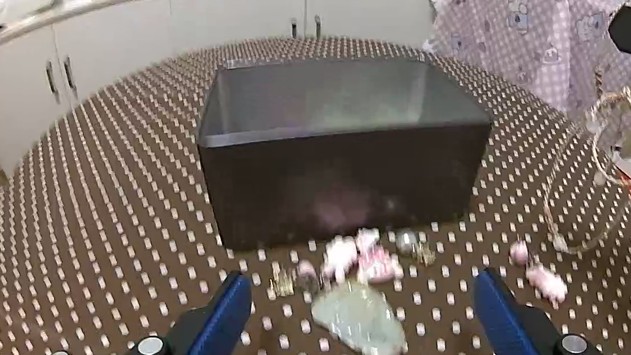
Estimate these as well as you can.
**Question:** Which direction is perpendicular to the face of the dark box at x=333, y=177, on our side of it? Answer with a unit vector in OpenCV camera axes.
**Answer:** x=0.16, y=0.60, z=-0.79

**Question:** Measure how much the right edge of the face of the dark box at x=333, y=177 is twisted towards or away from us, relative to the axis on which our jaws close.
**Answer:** 15 deg away

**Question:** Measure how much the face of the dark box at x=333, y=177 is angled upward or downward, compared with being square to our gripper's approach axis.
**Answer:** 23 deg down

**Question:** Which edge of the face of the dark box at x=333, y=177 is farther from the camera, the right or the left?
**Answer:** right

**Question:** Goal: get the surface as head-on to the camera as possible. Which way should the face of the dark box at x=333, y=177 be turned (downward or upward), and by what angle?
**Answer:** turn it 37 deg up

